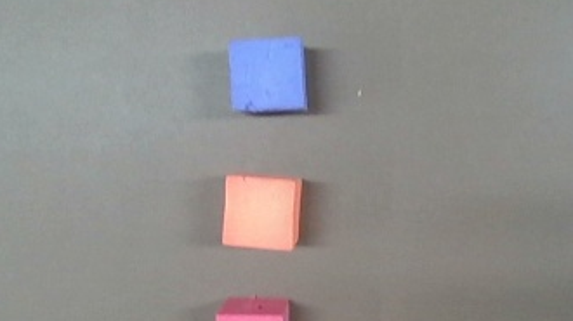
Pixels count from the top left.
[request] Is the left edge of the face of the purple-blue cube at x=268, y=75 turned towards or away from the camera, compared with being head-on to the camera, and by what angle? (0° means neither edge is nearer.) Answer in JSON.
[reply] {"direction": "away", "degrees": 5}
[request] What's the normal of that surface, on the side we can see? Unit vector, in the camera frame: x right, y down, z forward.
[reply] (-0.06, 0.06, -1.00)
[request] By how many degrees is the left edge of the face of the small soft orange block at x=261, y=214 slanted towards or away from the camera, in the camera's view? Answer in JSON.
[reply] {"direction": "away", "degrees": 5}
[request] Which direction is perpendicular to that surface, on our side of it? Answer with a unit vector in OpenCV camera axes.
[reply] (-0.05, 0.01, -1.00)
